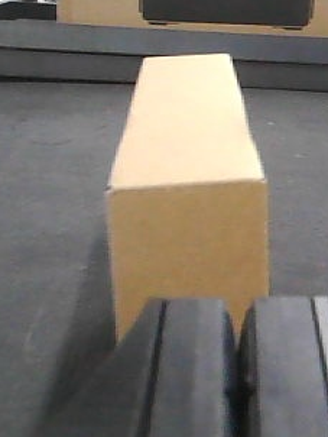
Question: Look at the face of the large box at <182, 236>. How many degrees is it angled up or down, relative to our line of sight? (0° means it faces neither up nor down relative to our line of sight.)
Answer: 25° down

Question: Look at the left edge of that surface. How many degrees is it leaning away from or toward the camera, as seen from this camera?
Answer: 5° toward the camera

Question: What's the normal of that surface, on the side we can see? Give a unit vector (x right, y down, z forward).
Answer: [0.06, 0.41, -0.91]

